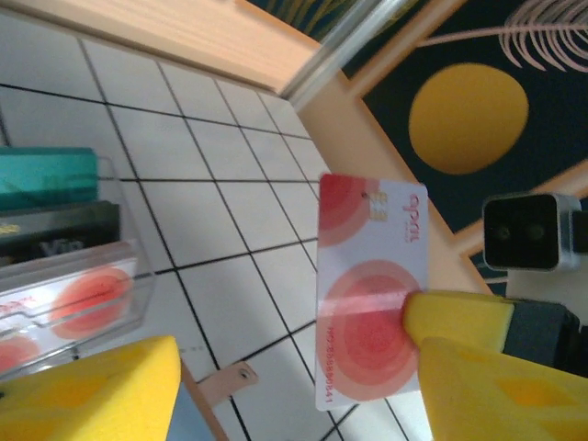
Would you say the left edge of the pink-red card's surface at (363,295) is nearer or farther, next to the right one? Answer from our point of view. Nearer.
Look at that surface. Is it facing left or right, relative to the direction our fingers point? Right.
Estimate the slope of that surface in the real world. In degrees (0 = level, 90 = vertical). 38 degrees.
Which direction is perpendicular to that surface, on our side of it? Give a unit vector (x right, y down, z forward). (0.40, -0.05, -0.92)
